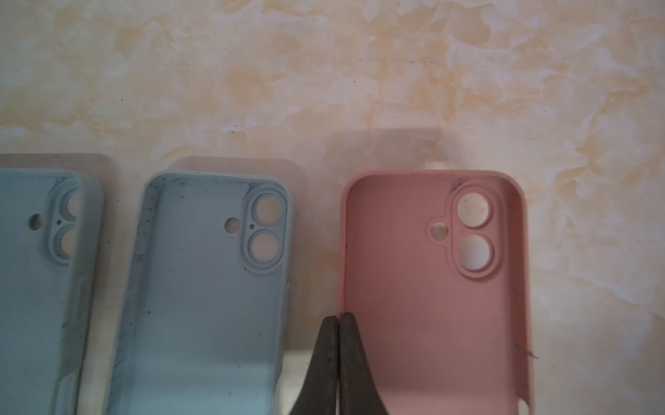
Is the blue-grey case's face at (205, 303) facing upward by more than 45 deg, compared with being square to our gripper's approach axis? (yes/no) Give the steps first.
Normal (right, down, forward): x=0.02, y=-0.10, z=-1.00
Fingers: x=0.00, y=-0.48, z=0.88
Result: no
